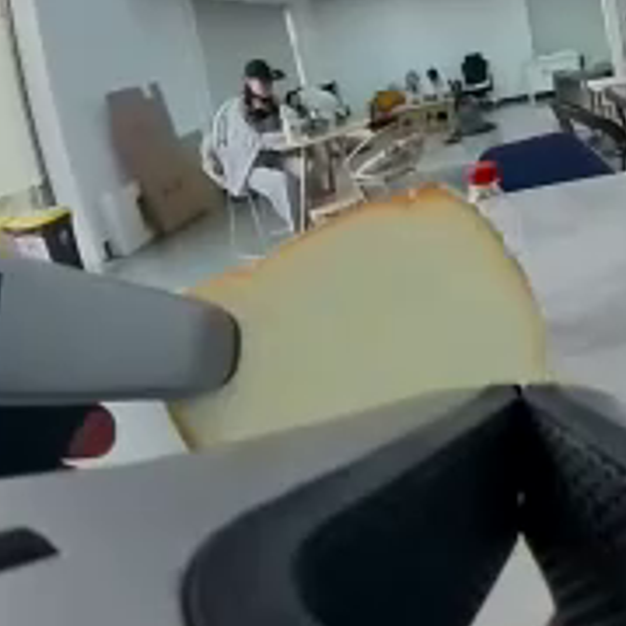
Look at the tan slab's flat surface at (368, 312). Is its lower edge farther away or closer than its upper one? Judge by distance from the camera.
closer

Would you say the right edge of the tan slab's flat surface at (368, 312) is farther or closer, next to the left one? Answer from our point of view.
farther

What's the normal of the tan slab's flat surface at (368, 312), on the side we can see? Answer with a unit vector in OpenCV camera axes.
(0.21, -0.27, -0.94)

